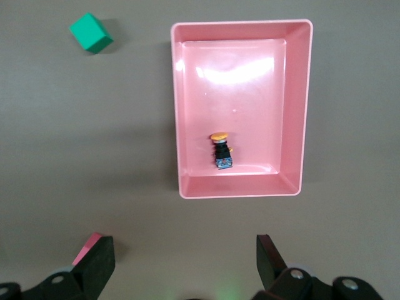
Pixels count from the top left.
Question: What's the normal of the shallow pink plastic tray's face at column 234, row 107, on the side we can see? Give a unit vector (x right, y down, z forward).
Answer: x=-0.02, y=0.25, z=-0.97

